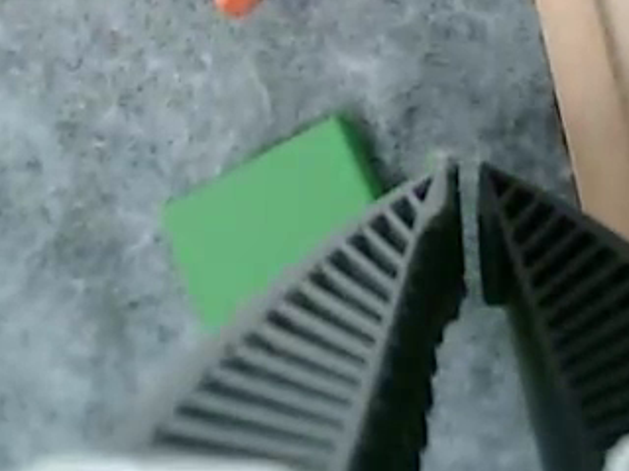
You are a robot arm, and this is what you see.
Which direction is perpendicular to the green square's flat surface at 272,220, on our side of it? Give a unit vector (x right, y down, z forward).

(-0.43, -0.03, -0.90)

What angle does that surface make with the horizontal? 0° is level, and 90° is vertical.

1 degree.

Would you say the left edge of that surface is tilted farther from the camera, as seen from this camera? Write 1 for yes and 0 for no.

1

